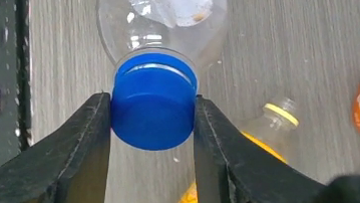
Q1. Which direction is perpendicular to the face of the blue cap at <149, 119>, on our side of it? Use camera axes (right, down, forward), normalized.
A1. x=0.04, y=0.57, z=-0.82

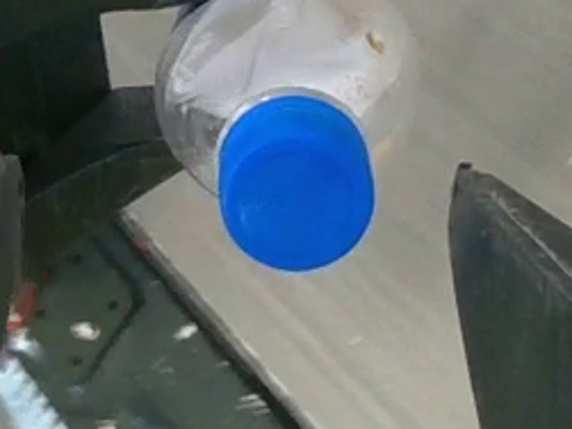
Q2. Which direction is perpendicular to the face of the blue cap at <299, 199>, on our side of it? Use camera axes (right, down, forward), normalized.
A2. x=-0.10, y=0.36, z=-0.93

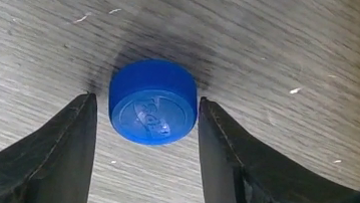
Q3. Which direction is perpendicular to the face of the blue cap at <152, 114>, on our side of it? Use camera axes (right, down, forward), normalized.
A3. x=0.09, y=0.67, z=-0.73

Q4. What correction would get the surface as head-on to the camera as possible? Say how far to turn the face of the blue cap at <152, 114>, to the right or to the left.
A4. Turn it 4° to the left.

